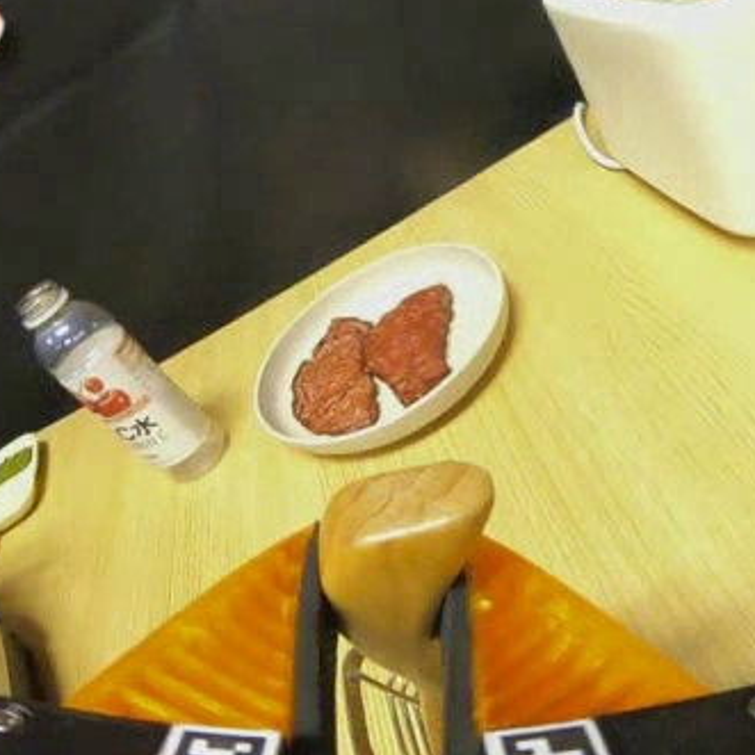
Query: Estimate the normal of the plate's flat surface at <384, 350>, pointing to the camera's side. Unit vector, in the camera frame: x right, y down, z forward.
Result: (-0.52, -0.61, -0.60)
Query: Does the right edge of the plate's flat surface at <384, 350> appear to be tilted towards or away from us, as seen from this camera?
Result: Towards us.
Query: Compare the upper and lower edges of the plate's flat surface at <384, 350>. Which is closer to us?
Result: The lower edge.
